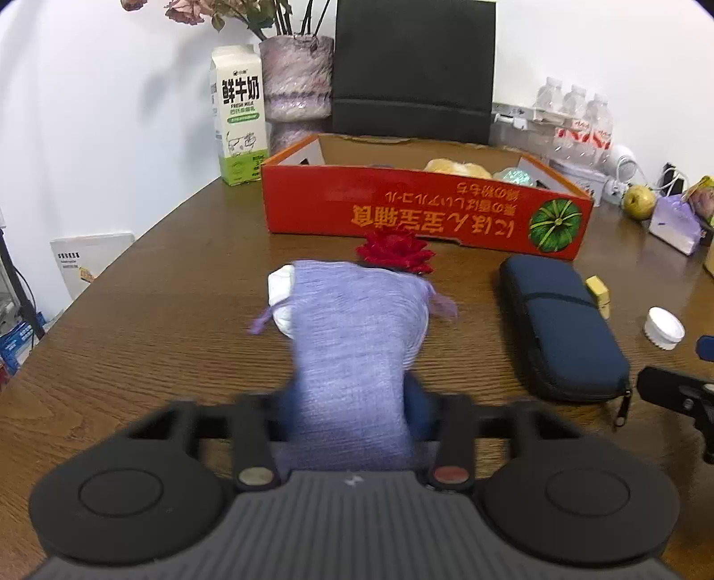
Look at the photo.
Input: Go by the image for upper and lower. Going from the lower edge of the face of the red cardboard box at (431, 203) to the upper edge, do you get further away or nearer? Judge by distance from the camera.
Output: Nearer
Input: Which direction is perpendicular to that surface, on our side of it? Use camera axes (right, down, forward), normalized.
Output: (-0.12, 0.59, -0.80)
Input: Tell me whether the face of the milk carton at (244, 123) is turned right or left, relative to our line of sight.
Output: Right
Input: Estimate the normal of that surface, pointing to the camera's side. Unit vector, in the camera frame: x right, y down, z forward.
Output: (0.53, 0.47, -0.70)
